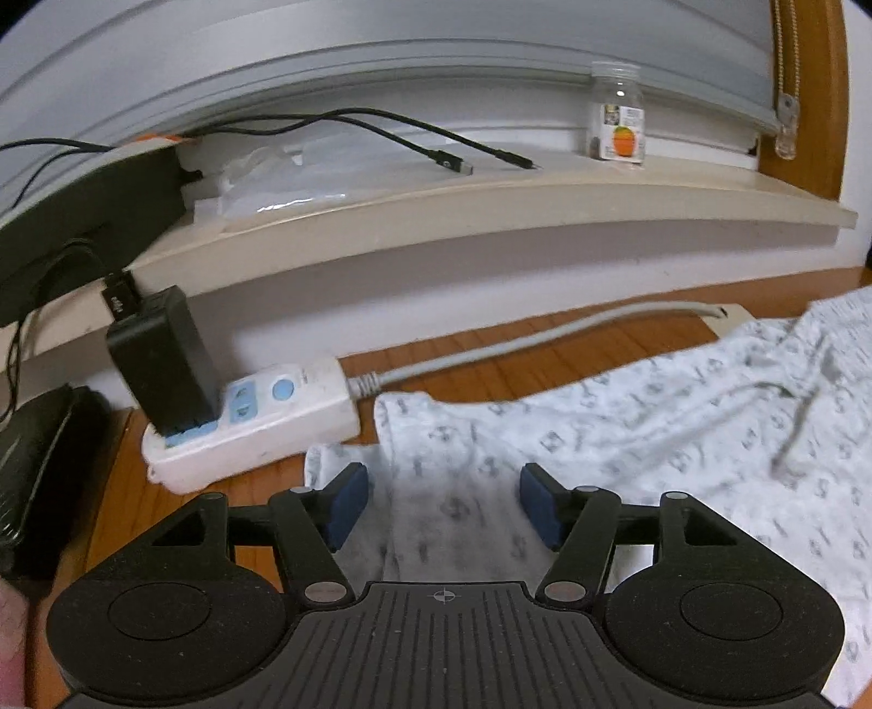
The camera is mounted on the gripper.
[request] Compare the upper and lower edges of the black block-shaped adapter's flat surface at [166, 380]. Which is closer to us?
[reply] the upper edge
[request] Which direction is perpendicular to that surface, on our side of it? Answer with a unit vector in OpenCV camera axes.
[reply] x=0.42, y=0.51, z=-0.75
